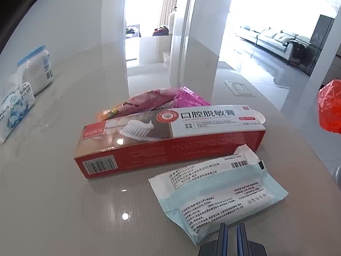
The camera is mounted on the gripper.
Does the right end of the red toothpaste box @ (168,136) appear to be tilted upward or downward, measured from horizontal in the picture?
Up
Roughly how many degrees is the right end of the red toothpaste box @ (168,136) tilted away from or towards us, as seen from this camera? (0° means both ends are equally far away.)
6° away
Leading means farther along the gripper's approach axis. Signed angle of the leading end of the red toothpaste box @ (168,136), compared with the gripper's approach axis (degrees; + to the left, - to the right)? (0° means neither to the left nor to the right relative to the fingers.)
-66
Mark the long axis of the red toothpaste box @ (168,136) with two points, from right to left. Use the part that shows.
(265,126) and (74,158)
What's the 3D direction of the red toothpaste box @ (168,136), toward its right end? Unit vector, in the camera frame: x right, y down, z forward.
x=0.99, y=-0.13, z=0.09
